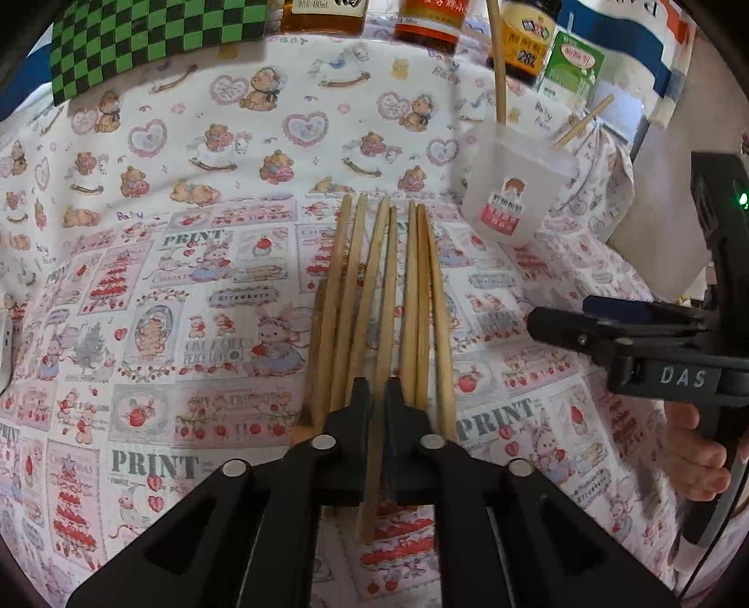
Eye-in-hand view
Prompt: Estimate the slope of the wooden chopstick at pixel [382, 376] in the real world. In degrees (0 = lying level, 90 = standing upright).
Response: 0°

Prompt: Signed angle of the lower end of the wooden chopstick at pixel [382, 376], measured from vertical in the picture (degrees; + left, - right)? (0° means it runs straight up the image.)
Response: 5

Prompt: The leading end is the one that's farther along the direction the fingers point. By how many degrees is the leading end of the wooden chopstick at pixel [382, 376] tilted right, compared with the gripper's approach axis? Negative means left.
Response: 7

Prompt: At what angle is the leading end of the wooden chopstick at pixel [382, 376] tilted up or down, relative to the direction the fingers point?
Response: 35° up

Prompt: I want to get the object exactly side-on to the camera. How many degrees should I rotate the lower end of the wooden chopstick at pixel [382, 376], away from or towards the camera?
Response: turn it 40° away from the camera

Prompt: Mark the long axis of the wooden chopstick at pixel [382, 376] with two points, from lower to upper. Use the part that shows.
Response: [365, 543] and [395, 206]

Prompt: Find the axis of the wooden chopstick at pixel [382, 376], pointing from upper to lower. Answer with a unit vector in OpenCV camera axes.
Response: [-0.09, 0.75, -0.66]

